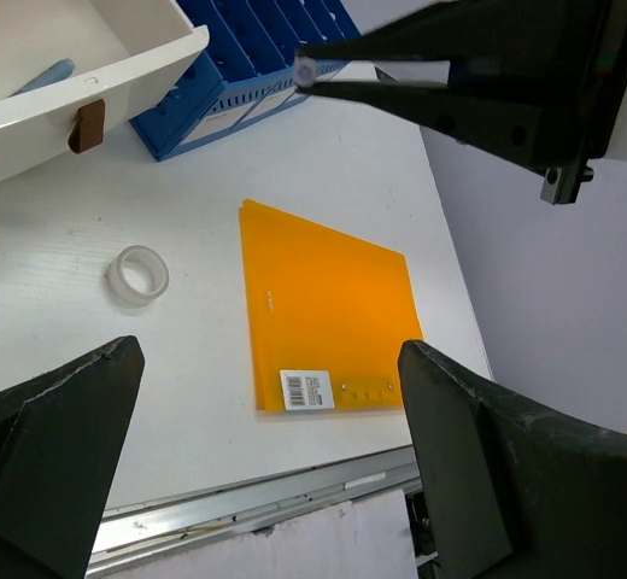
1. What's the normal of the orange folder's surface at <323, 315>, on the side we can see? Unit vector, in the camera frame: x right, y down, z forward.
(0.68, -0.34, -0.65)
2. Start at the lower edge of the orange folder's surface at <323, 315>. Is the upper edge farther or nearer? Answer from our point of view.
Farther.
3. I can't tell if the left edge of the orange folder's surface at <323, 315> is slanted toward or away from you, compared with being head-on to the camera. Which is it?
Toward me.
